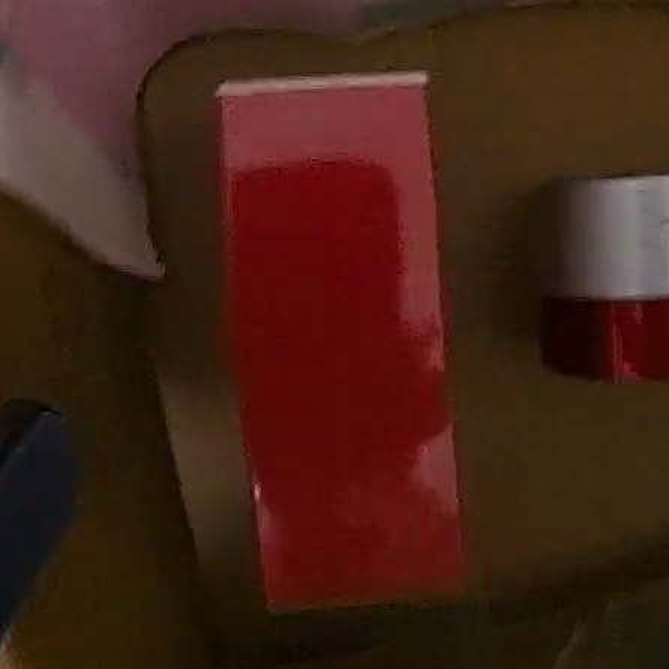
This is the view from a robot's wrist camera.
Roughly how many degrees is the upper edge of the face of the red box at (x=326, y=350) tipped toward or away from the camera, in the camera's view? Toward the camera by 6°
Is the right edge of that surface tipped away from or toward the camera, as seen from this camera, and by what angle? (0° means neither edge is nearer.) Away from the camera by 1°
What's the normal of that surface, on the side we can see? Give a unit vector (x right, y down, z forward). (0.02, 0.10, -1.00)
